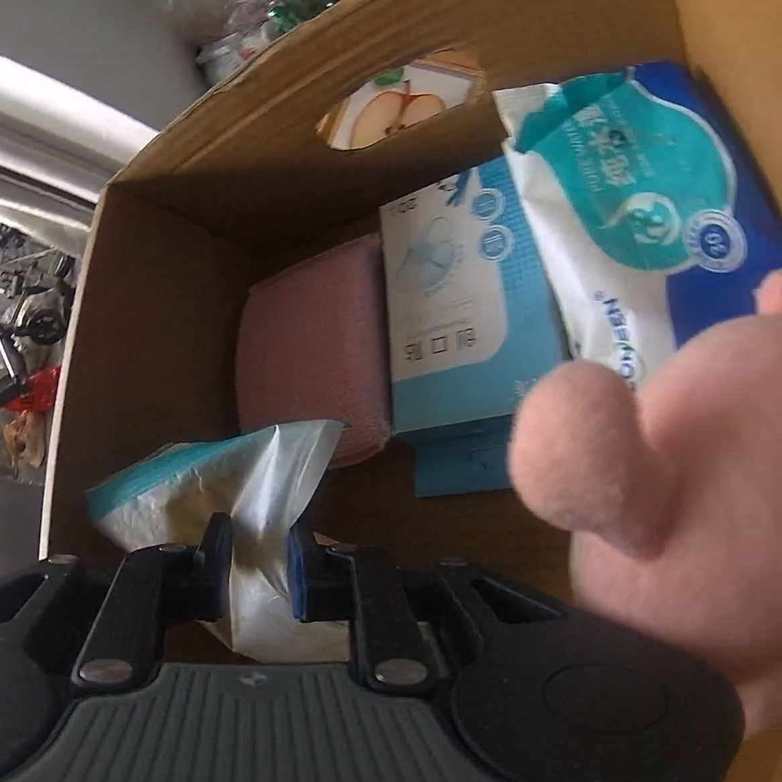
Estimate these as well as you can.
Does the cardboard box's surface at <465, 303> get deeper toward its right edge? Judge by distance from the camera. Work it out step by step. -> Normal (right, down, forward): x=-0.54, y=-0.22, z=-0.81
Result: no
